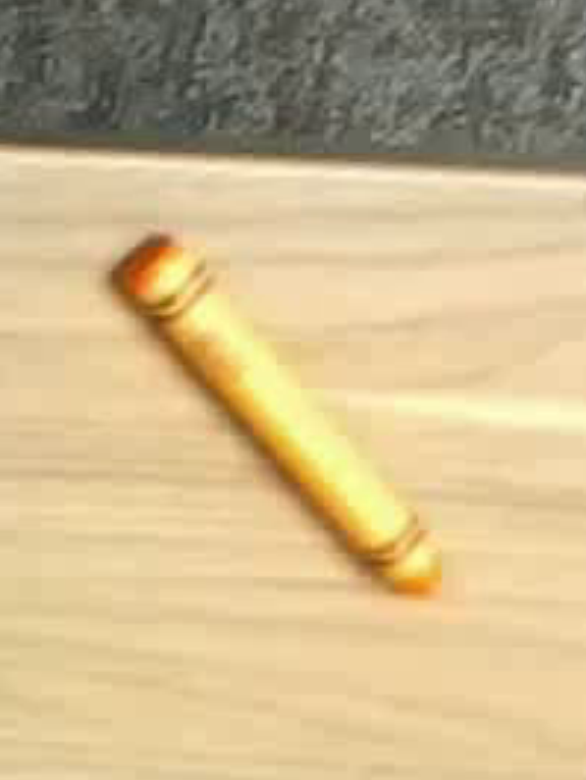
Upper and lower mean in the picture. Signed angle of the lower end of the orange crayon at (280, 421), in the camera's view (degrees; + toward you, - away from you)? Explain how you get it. Ends: lower (428, 597); upper (134, 247)
Axis, upper to lower (right, down, forward): (0.58, 0.72, 0.38)
Result: -23
